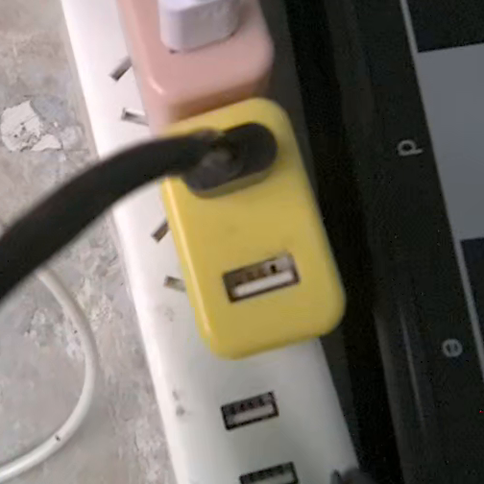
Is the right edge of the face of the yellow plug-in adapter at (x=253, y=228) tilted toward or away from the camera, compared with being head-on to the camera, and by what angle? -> 7° away
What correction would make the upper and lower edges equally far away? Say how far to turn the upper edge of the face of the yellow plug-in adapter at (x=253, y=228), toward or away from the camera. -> turn it 2° toward the camera
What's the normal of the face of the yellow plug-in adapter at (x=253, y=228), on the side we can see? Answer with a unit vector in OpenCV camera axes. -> (0.10, -0.02, -0.99)
